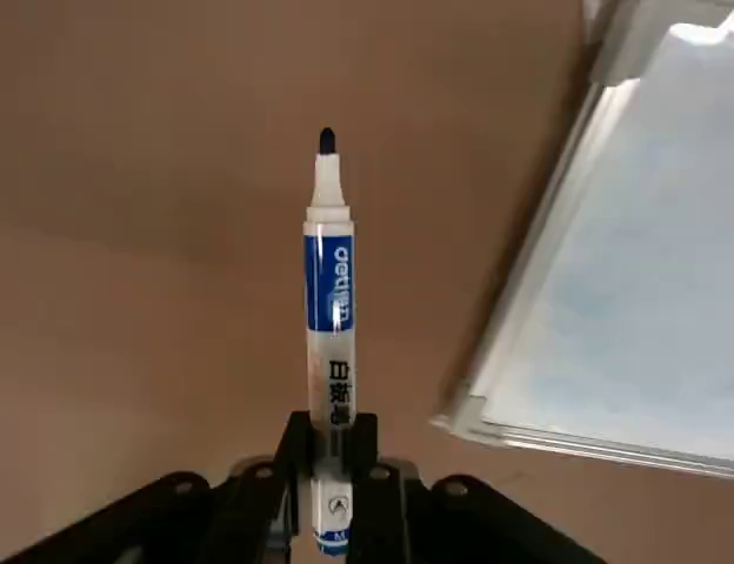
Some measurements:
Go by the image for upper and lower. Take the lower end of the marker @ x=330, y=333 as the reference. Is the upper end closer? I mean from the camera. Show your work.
Ends: upper x=328, y=128; lower x=334, y=555
Axis, lower to upper (right, down, forward): (0.00, -0.98, -0.18)
Result: Yep.
